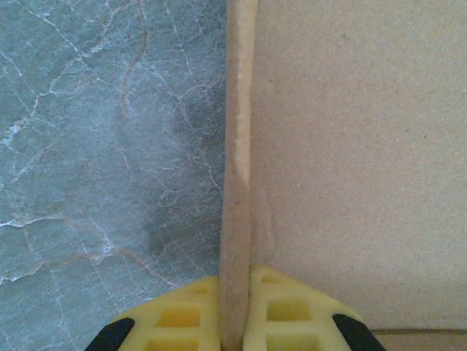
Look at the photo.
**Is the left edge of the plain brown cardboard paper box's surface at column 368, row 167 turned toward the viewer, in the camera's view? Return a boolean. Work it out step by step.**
Normal (right, down, forward): (0.09, 0.17, -0.98)
Result: True

